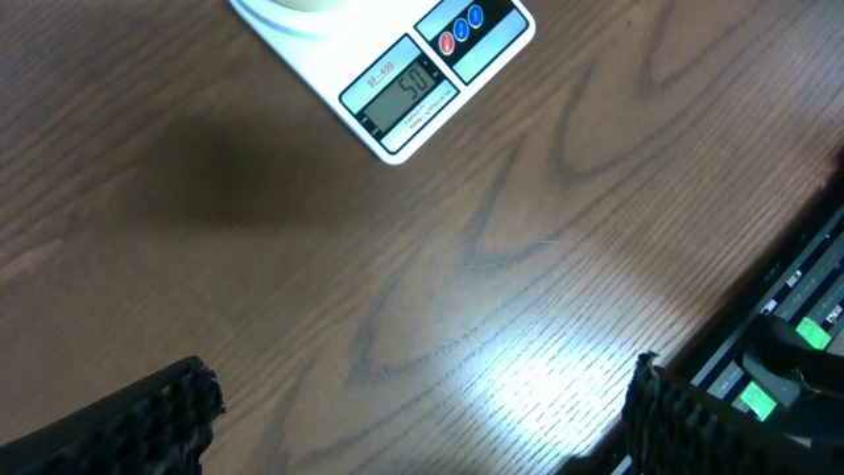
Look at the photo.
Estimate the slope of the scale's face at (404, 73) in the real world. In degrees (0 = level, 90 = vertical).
6°
